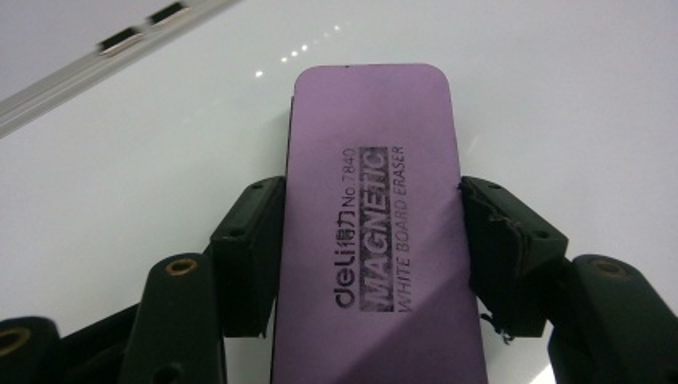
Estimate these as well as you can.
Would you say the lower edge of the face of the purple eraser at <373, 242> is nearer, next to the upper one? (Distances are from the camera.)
Yep
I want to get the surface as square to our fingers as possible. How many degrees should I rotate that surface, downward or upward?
Turn it 38° downward
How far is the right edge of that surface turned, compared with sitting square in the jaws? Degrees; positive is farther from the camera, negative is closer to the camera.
-2
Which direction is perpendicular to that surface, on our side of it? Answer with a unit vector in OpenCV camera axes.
[-0.03, -0.36, -0.93]
